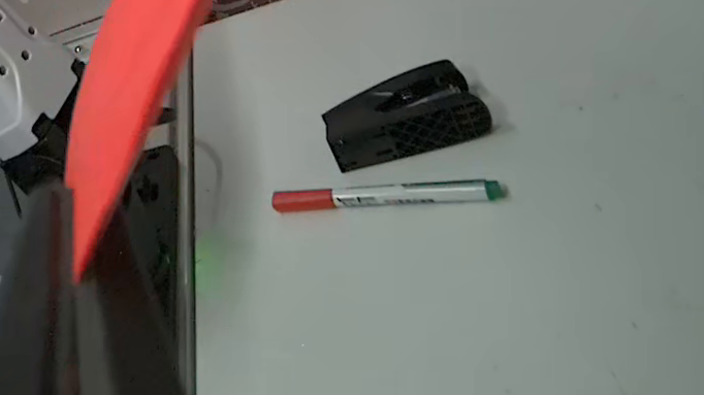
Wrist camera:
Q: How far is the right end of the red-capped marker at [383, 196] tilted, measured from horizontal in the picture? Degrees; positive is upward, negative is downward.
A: 3
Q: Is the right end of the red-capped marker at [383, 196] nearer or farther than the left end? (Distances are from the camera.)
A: nearer
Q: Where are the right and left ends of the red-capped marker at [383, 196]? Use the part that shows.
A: [506, 189] and [271, 202]
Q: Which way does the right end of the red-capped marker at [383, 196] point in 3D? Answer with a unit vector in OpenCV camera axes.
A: (0.97, -0.13, -0.22)
